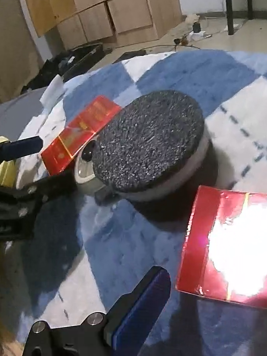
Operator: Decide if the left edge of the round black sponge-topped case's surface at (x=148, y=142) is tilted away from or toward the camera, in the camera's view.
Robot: Away.
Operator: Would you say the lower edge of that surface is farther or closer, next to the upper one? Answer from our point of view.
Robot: Closer.
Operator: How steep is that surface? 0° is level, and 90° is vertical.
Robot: 4 degrees.
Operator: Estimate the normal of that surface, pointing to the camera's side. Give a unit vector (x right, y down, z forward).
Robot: [-0.49, -0.44, -0.75]
